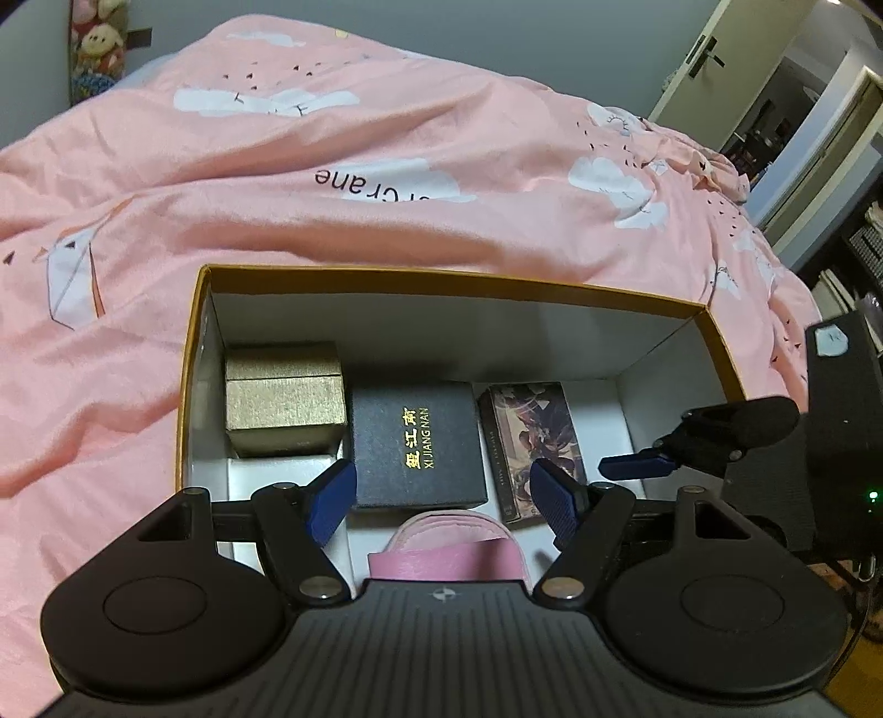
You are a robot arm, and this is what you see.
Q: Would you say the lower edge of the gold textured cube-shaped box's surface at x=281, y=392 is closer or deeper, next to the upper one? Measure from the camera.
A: closer
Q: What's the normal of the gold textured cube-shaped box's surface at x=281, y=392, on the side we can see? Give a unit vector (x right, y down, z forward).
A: (0.35, -0.45, -0.82)
